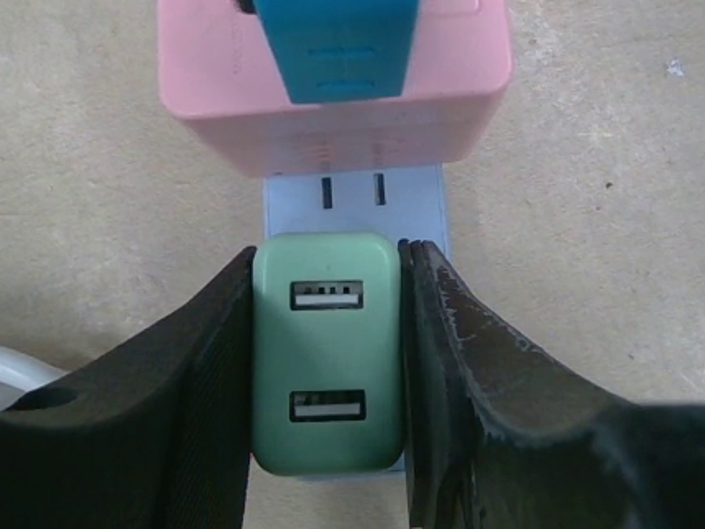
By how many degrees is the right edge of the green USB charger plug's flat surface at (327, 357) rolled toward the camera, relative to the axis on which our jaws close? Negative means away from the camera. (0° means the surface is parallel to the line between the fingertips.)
-1

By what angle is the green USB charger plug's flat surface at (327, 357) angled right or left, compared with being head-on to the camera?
left by 3 deg

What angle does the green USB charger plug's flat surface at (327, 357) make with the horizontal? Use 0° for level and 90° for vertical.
2 deg

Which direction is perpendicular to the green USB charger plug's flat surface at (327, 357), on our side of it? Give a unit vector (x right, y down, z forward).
(-0.01, -0.08, -1.00)

